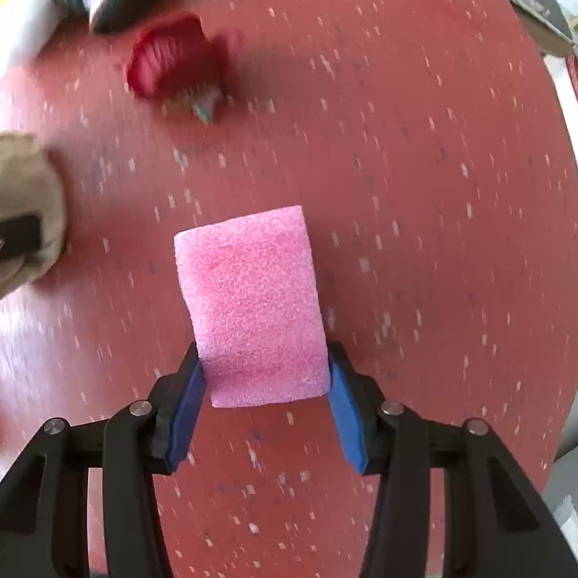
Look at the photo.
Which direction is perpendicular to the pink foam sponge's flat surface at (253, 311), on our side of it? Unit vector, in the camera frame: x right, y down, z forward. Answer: x=0.04, y=0.13, z=-0.99
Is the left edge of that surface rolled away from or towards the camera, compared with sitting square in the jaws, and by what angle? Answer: 2 degrees away
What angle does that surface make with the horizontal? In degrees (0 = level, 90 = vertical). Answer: 5 degrees
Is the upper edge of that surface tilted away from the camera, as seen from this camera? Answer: no
